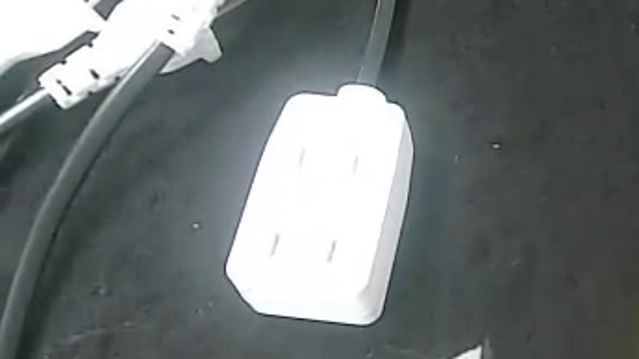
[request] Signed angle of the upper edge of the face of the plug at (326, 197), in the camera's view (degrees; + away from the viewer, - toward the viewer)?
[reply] 29
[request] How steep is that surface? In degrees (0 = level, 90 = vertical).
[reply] 3°
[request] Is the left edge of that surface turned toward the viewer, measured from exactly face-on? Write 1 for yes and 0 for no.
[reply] 0
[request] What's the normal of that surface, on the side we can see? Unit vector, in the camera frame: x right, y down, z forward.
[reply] (-0.20, -0.49, -0.85)
